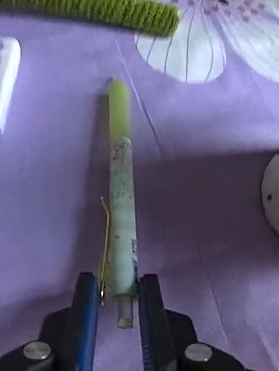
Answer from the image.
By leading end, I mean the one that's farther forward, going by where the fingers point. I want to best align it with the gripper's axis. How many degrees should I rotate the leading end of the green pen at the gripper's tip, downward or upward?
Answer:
Turn it down by 47°
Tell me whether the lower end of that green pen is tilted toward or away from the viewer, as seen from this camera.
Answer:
Toward
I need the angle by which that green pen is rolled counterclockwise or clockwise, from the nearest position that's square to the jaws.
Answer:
CCW by 3°
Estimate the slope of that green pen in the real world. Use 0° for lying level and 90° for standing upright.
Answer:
3°
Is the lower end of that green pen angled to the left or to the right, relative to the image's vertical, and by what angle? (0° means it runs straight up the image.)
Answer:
Right by 2°
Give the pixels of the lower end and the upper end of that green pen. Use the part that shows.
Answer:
column 126, row 328 and column 117, row 79
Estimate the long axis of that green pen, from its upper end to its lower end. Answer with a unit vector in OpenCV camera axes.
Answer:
x=0.06, y=0.87, z=-0.49
